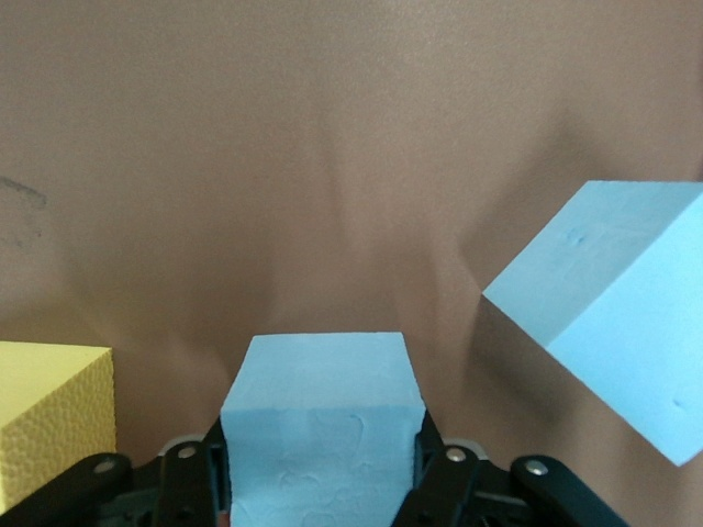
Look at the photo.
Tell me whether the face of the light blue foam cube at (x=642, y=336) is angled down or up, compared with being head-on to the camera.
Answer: Down.
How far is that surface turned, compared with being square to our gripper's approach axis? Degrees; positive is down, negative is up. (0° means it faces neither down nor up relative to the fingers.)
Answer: 7
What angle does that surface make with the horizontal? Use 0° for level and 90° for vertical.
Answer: 1°.
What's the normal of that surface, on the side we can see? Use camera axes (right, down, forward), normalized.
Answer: x=0.00, y=0.19, z=-0.98
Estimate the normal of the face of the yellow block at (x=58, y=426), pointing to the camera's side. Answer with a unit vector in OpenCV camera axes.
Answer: x=1.00, y=0.07, z=0.02
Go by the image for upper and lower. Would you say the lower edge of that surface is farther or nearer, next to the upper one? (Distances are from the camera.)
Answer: Farther.
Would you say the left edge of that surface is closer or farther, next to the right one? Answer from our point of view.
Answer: Closer.
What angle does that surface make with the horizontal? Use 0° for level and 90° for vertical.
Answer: 90°.
